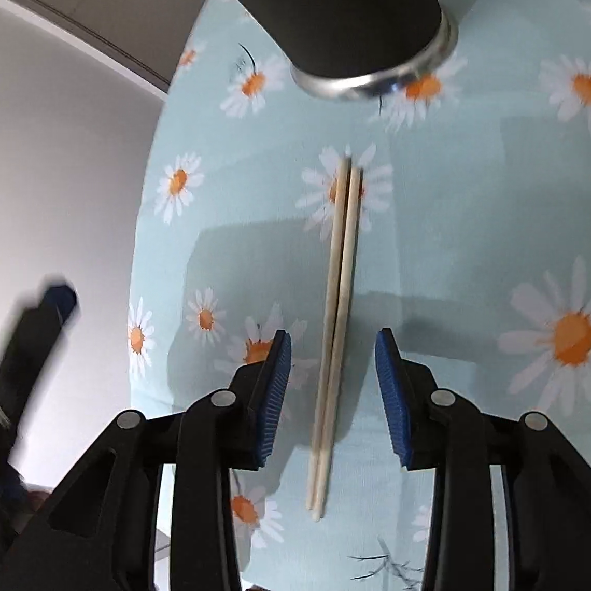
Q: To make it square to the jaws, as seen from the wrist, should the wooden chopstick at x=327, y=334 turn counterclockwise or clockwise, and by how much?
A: Turn it 6 degrees counterclockwise
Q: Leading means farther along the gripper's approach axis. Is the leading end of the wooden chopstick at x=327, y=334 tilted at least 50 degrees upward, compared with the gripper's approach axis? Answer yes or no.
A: Yes
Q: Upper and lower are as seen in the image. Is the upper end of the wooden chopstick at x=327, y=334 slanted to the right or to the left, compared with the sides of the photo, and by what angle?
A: 6 degrees to the right
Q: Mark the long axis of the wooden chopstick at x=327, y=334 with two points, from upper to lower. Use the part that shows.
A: x=346, y=156 and x=308, y=509
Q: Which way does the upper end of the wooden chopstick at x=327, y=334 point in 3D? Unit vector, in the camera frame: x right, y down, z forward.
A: x=0.12, y=-0.99, z=0.05
